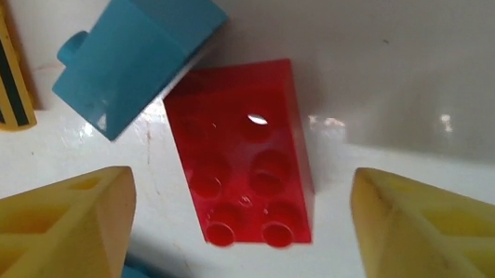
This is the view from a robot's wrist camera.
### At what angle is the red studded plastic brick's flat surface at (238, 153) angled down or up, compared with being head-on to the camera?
Down by 34°.

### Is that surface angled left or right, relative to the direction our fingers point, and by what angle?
Left by 11°.

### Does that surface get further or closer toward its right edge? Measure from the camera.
Closer.

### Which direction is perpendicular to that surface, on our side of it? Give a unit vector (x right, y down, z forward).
(-0.18, 0.52, -0.84)

